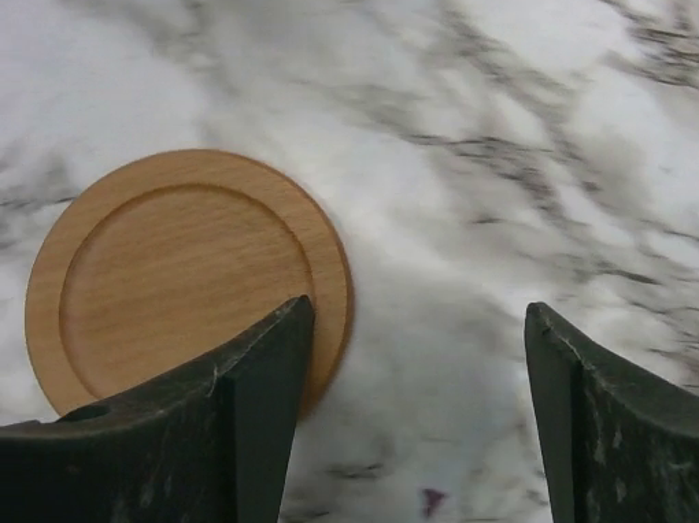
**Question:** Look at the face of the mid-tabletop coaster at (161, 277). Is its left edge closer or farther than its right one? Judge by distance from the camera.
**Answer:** Farther

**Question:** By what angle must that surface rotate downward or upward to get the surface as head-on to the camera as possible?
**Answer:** Turn it 4 degrees downward

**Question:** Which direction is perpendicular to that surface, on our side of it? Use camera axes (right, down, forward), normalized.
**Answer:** (-0.09, -0.09, -0.99)

